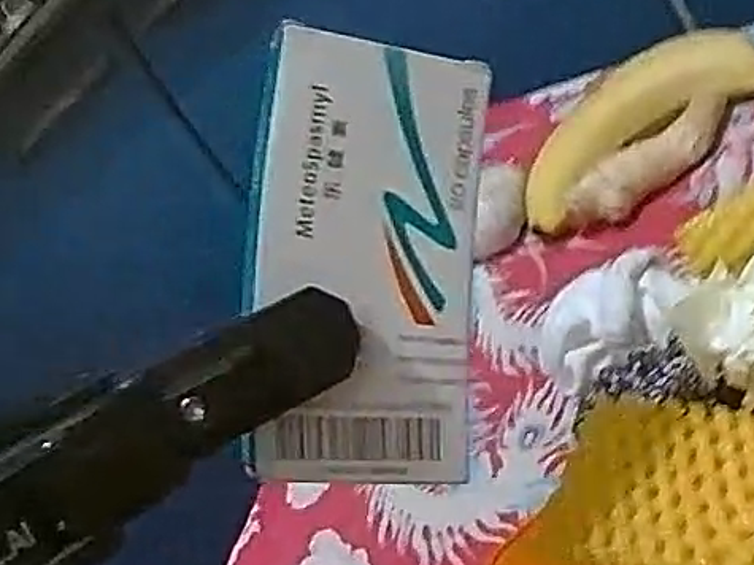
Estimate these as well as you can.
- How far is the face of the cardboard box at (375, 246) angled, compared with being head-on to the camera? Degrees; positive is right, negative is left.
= 13
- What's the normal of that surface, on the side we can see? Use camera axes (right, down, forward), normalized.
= x=0.22, y=0.02, z=-0.98
